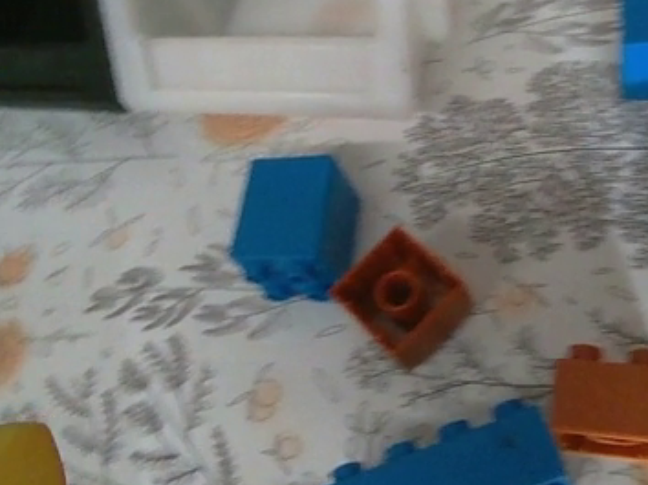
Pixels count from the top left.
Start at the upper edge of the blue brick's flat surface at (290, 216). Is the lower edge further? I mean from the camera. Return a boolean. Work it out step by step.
Normal (right, down, forward): x=-0.35, y=-0.42, z=-0.84
Result: false
